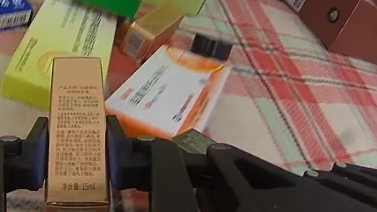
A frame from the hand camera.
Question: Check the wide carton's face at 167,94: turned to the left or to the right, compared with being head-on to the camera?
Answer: right

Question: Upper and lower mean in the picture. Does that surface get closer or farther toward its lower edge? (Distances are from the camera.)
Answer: closer

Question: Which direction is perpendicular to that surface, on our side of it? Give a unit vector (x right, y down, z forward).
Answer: [0.29, -0.76, -0.58]

